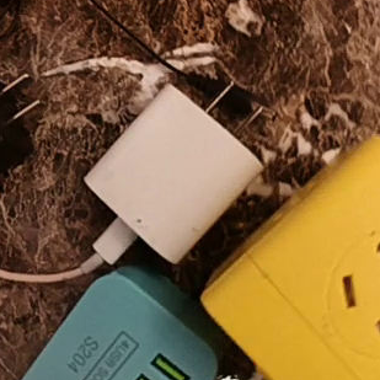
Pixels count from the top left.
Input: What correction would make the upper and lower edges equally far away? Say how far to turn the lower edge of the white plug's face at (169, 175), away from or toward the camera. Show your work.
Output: Normal (right, down, forward): x=-0.09, y=-0.03, z=-1.00
Result: turn it away from the camera by 4°
